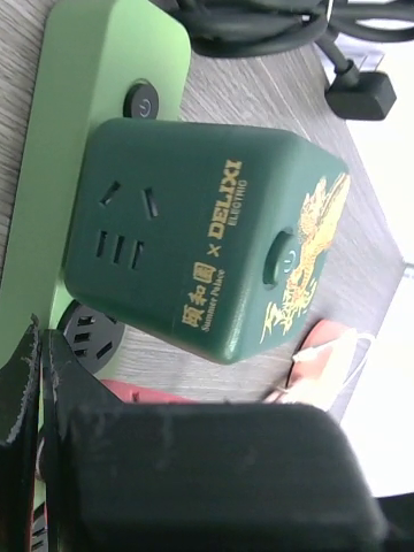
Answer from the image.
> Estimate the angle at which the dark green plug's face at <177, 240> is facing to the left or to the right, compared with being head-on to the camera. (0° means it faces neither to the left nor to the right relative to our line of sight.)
30° to the left
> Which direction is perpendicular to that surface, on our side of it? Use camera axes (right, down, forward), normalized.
[-0.44, -0.02, -0.90]
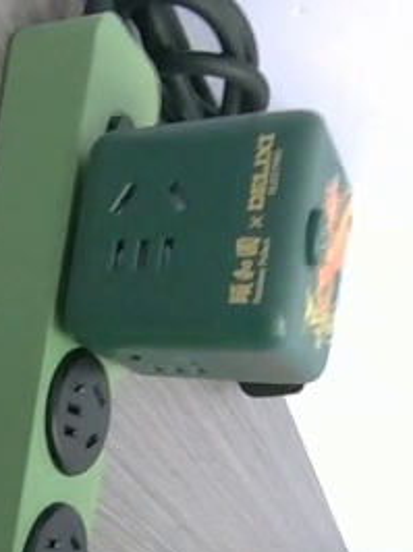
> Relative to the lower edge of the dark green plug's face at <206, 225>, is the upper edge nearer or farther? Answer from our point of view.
farther
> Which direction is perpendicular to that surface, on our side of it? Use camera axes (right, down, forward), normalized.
[-0.30, -0.29, -0.91]
